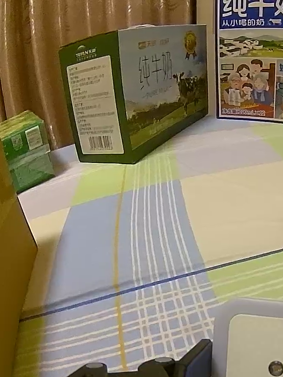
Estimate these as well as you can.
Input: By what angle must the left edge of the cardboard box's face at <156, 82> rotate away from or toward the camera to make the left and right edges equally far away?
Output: turn it away from the camera by 56 degrees
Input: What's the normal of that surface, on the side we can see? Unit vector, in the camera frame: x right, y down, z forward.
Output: [0.81, 0.09, -0.58]
